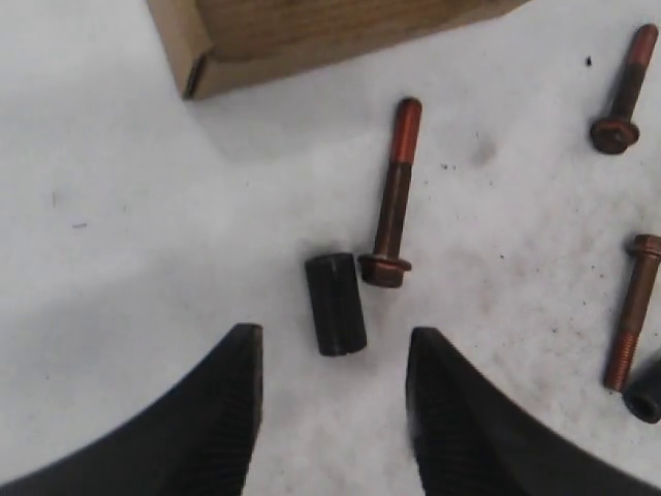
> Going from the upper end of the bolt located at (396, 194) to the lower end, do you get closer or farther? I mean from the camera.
Closer.
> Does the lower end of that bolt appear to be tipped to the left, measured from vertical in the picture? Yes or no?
Yes.
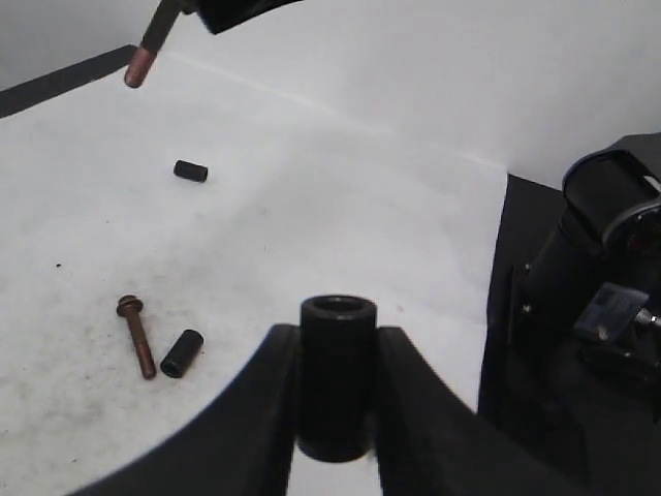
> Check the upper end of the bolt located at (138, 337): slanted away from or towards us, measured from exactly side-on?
Away from us.
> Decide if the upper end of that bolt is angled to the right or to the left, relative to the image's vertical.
To the left.
